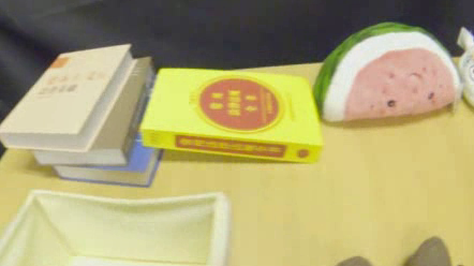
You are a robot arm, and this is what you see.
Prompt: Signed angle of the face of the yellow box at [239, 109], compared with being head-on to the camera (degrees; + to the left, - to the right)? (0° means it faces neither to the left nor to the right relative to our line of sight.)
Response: -10

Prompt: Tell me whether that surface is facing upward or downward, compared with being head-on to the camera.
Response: up

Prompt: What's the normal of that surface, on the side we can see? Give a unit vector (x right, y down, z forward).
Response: (0.12, -0.71, -0.69)

